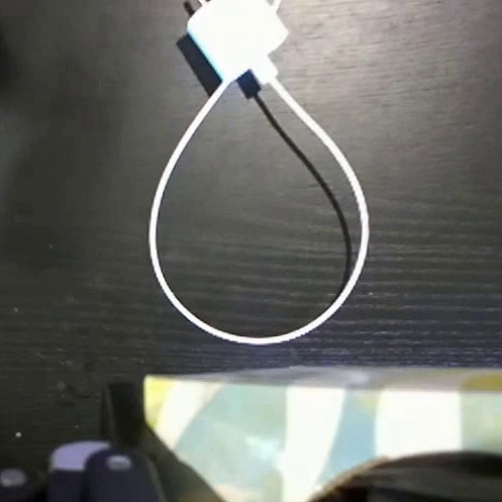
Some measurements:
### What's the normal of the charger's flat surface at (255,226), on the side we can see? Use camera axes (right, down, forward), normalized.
(0.18, 0.06, -0.98)

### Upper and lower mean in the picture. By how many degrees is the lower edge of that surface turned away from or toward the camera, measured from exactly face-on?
2 degrees away.

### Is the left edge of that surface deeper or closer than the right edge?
Closer.

